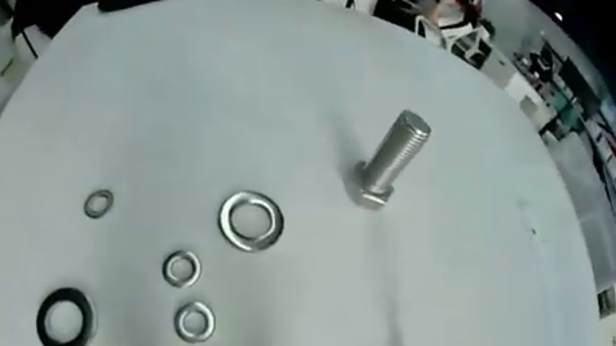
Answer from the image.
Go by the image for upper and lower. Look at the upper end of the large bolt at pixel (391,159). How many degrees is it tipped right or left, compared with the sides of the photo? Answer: right by 32°
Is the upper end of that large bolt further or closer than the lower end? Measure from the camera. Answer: closer
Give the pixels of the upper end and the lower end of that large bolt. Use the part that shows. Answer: (417,115) and (362,202)
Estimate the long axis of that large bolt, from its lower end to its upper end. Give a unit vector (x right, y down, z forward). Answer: (0.27, -0.66, -0.71)
